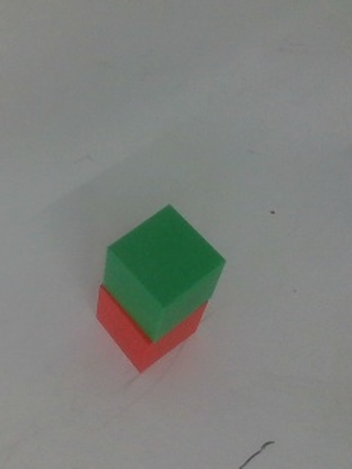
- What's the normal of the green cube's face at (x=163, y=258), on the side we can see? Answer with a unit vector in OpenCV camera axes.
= (0.10, -0.50, -0.86)
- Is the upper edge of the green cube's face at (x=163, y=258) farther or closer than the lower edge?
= farther
